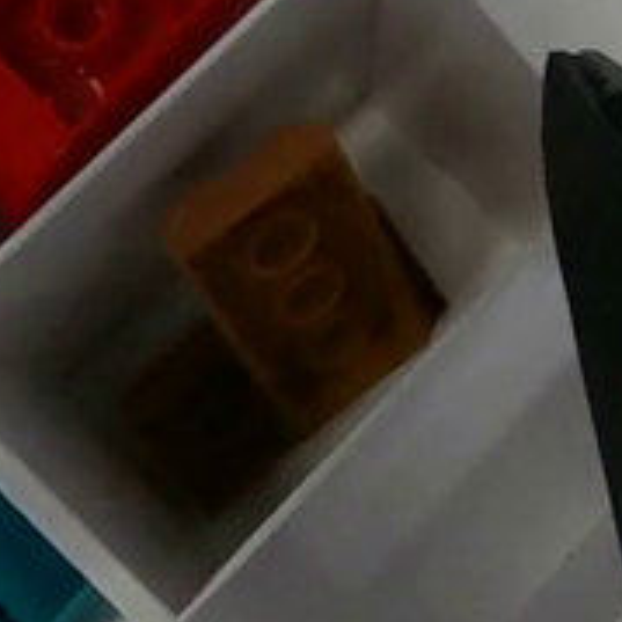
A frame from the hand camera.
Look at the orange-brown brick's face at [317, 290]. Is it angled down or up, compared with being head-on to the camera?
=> Down.
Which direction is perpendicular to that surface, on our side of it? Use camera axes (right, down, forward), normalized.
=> (0.38, 0.52, -0.77)
